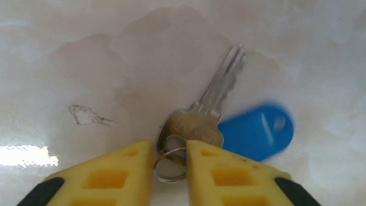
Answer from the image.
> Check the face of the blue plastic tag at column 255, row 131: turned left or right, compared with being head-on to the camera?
Right
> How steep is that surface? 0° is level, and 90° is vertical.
3 deg
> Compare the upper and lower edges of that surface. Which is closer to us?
Upper
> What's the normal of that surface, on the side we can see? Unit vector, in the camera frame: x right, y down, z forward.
(0.26, 0.23, -0.94)
